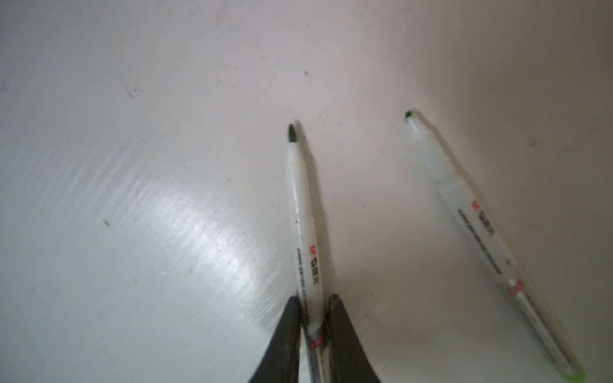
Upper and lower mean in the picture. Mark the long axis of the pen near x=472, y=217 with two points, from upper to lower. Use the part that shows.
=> x=406, y=112 and x=578, y=381
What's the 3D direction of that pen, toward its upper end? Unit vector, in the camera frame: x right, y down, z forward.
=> (-0.60, -0.80, -0.08)
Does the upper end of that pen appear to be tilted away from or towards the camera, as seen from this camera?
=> towards the camera
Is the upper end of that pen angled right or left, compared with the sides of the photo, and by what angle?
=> 33° left
